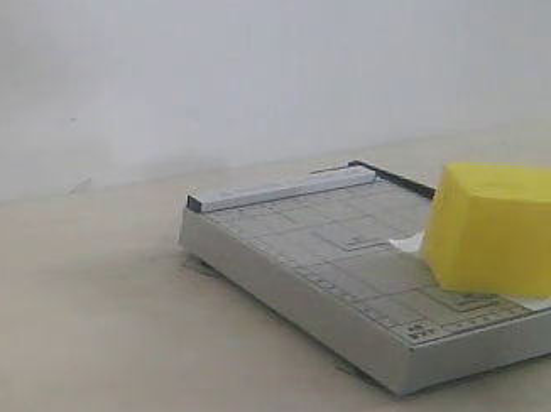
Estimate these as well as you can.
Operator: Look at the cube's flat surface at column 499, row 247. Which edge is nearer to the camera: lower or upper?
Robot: upper
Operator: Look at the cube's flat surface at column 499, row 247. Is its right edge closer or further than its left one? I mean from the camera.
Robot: further
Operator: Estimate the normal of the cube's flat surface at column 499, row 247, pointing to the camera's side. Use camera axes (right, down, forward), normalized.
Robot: x=0.09, y=0.38, z=-0.92
